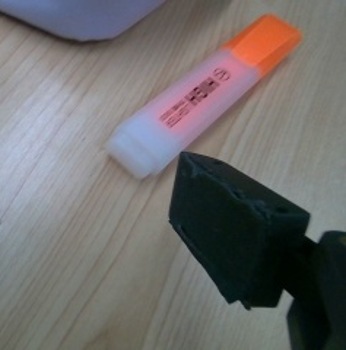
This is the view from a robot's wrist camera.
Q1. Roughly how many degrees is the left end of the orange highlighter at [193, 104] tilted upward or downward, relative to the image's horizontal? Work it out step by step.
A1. Ends: left [120, 165]; right [290, 24]
Result: down by 40°

